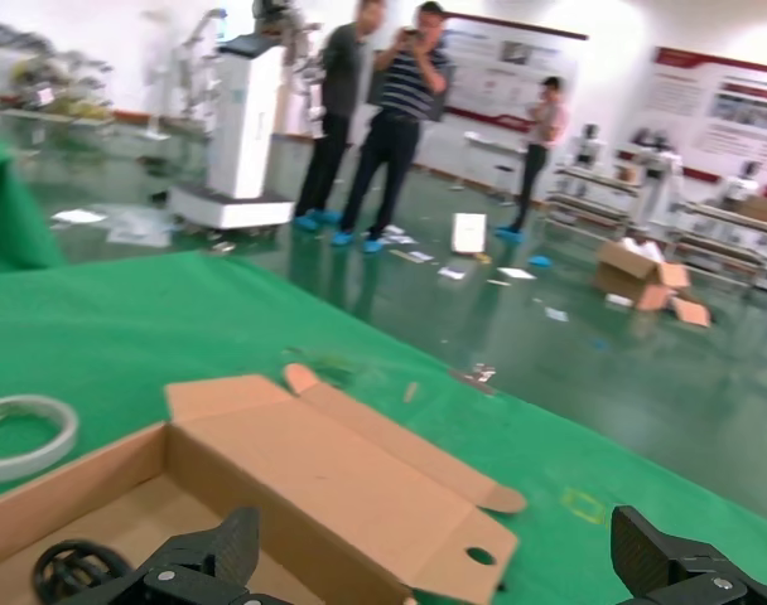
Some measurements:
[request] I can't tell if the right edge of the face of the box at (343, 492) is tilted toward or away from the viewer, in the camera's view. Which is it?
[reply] away from the viewer
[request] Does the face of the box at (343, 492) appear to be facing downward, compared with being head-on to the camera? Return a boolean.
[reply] false
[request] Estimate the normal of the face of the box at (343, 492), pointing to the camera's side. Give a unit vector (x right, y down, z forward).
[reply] (0.36, -0.92, -0.12)
